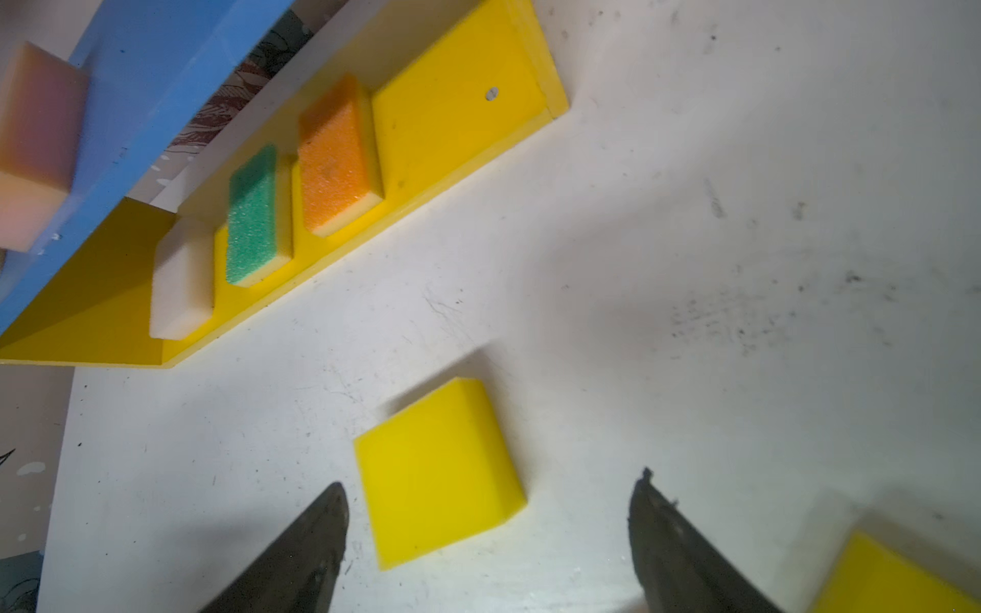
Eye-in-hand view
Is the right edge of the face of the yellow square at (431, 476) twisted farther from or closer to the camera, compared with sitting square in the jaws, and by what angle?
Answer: 30 deg closer
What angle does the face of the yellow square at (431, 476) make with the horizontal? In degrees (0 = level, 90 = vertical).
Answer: 1 deg
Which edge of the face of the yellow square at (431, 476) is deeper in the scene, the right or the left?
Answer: left
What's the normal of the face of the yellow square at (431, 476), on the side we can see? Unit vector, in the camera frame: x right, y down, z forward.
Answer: (-0.49, -0.18, -0.86)
